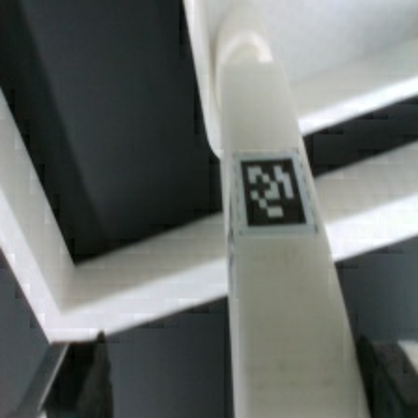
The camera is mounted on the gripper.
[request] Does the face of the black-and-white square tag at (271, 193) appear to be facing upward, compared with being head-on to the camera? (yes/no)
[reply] Yes.
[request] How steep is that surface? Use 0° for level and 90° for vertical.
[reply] 82°.
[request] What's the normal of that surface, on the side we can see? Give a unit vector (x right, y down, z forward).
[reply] [-0.01, -0.71, -0.70]
